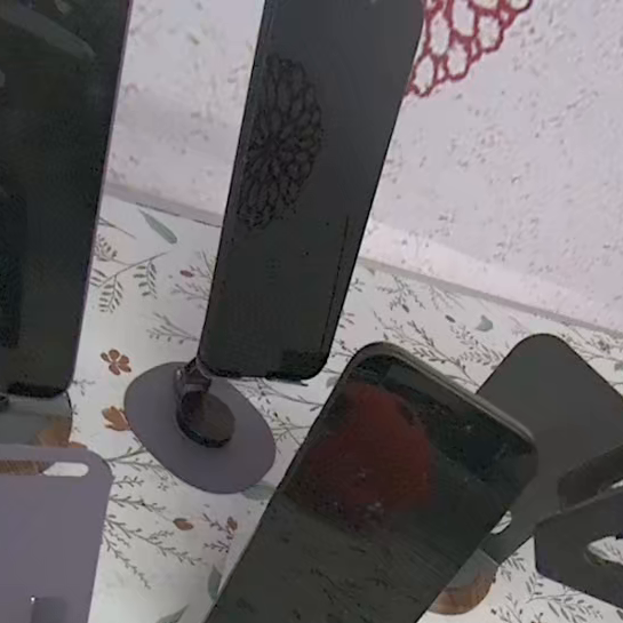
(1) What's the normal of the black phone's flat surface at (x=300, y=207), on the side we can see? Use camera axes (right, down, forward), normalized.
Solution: x=0.51, y=0.35, z=-0.79
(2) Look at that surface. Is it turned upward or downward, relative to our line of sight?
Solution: down
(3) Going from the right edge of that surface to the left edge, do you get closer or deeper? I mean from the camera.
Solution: closer
